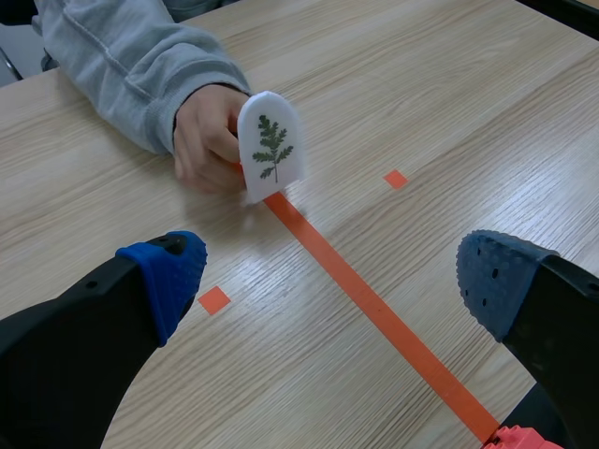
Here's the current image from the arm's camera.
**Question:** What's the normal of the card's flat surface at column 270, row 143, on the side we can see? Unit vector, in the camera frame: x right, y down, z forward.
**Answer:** x=0.61, y=0.53, z=-0.59

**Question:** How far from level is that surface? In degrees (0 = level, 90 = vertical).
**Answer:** 77°

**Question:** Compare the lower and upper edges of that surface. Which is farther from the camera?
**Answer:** the lower edge

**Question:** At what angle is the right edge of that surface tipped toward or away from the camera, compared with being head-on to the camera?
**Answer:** away from the camera by 37°

